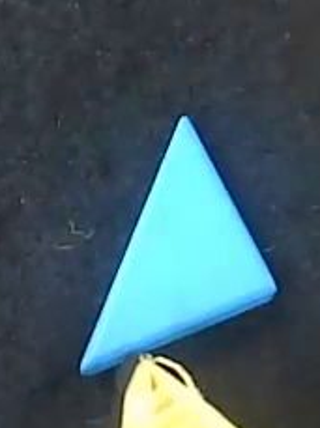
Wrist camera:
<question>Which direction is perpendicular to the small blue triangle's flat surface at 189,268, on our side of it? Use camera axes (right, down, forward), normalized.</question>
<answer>[-0.04, -0.26, -0.96]</answer>
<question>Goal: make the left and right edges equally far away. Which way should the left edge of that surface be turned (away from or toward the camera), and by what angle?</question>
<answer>0 deg.</answer>
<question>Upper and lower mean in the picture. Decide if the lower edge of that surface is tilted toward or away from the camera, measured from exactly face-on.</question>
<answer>Toward.</answer>
